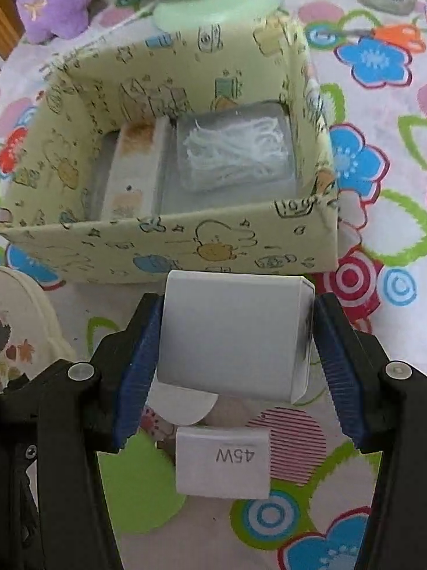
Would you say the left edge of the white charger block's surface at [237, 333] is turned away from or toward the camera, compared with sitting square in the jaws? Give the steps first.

Normal (right, down, forward): (-0.39, -0.10, -0.92)
Line between the fingertips: (1.00, 0.01, -0.07)
Result: Away.

